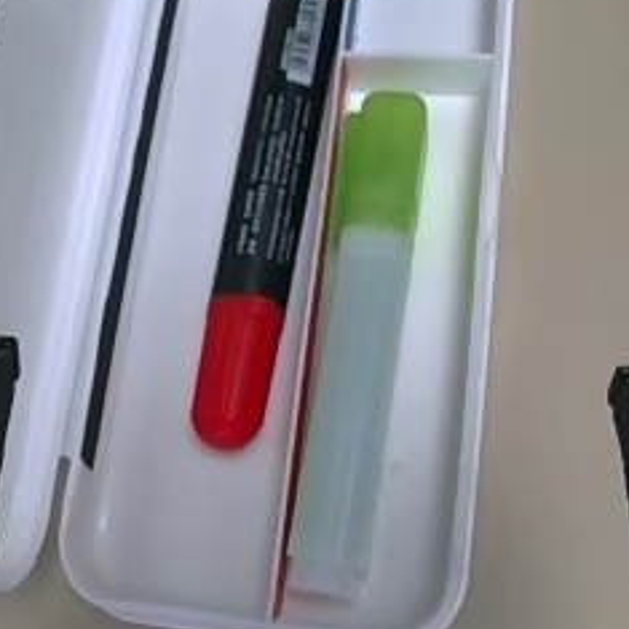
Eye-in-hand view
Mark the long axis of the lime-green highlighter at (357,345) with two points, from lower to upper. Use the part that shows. (323,596) and (391,91)
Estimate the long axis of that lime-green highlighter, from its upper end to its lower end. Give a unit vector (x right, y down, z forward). [-0.14, 0.98, -0.15]
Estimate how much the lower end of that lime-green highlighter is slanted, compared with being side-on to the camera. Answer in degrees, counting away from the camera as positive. -8
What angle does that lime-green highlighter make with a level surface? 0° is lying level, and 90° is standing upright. 10 deg.
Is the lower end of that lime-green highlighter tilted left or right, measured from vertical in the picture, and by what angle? 8 deg left.
